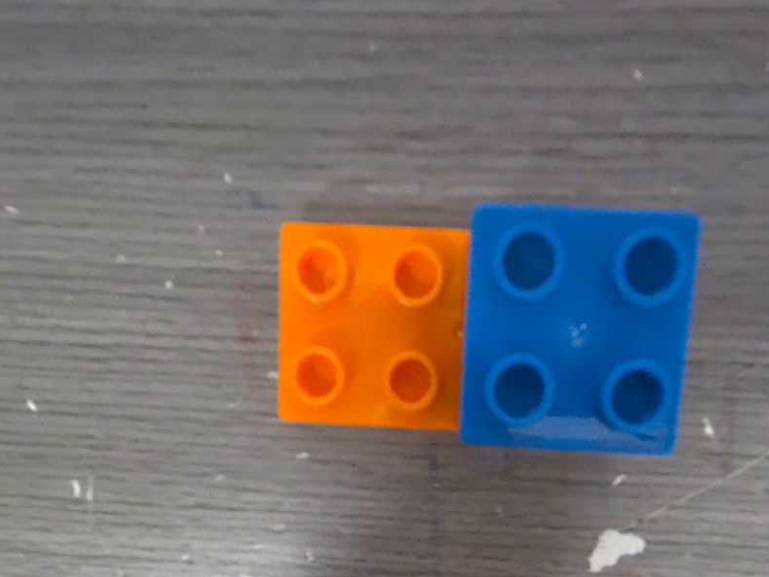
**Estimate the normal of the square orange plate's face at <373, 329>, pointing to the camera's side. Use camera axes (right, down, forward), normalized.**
(-0.14, -0.08, -0.99)

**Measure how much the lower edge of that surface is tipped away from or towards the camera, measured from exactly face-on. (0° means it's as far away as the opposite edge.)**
1 degree towards

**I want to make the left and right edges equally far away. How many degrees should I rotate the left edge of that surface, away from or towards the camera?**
turn it 9 degrees towards the camera

